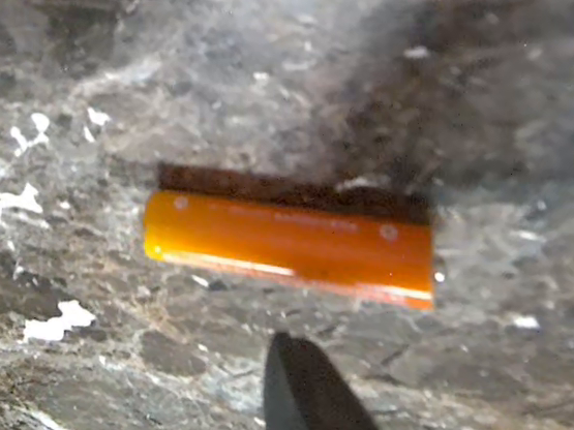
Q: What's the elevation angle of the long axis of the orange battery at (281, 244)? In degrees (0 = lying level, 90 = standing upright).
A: 0 degrees
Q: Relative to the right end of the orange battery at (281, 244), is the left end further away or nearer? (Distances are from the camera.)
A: further away
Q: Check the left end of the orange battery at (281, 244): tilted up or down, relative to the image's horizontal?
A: up
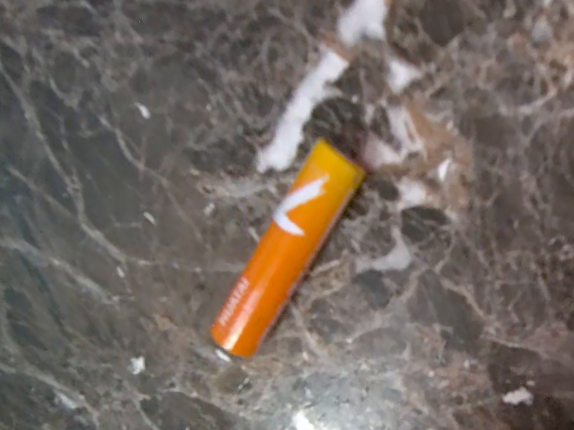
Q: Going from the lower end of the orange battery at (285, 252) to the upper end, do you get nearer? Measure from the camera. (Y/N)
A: Y
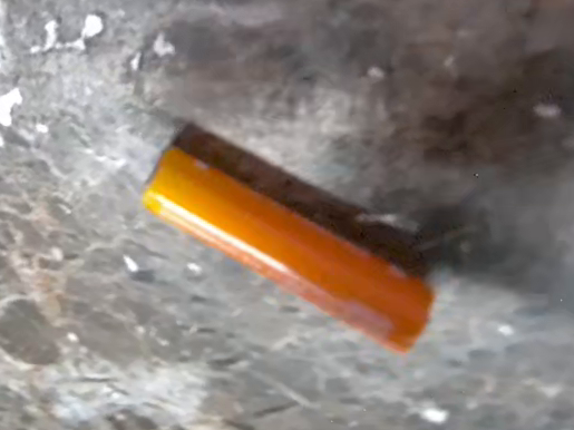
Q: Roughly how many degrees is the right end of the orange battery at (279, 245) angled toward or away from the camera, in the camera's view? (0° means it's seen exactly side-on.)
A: 5 degrees away from the camera
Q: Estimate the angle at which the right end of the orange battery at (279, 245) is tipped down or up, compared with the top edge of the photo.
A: 31 degrees down
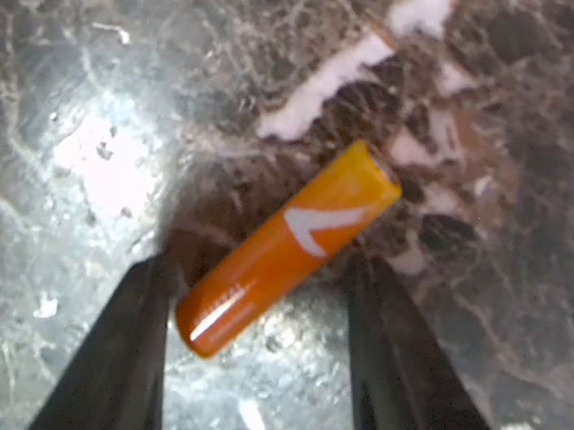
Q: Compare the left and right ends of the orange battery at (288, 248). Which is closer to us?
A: the right end
